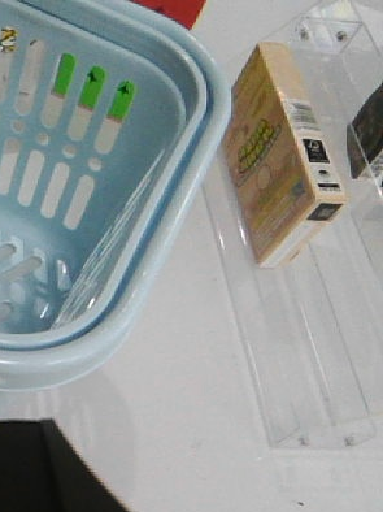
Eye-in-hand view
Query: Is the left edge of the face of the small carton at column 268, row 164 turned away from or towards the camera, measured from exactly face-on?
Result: Away from the camera
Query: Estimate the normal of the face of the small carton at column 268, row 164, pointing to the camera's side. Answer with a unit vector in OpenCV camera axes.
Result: [-0.90, -0.05, -0.44]
